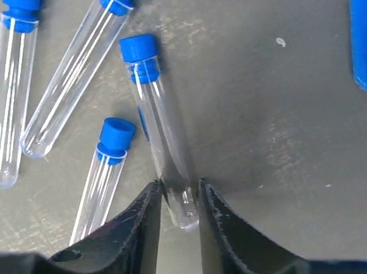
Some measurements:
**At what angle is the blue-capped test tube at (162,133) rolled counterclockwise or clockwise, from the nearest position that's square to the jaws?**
15° counterclockwise

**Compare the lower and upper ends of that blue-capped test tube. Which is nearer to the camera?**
Upper

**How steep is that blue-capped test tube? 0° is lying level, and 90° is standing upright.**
3°

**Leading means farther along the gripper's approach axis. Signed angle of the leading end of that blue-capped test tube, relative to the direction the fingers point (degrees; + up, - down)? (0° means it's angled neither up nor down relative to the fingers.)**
63

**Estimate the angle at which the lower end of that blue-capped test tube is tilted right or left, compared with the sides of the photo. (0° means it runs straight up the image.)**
16° right

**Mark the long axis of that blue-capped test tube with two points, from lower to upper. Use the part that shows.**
(189,229) and (135,35)

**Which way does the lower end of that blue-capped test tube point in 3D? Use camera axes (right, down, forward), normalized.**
[0.23, 0.90, 0.37]

